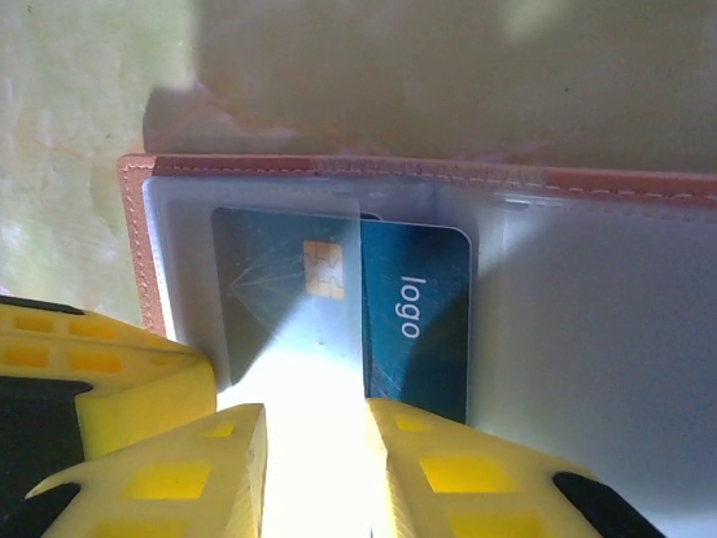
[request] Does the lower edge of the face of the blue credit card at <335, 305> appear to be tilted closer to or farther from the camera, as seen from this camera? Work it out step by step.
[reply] Normal (right, down, forward): x=-0.44, y=0.33, z=-0.84
Result: Farther from the camera.
